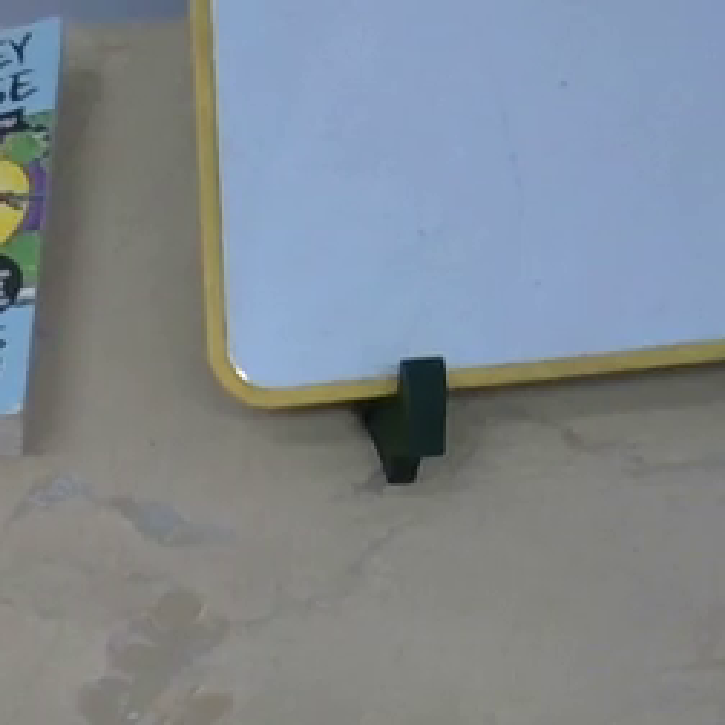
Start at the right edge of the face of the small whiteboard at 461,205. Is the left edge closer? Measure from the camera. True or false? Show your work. Normal (right, down, forward): [0.29, -0.10, -0.95]
Result: True
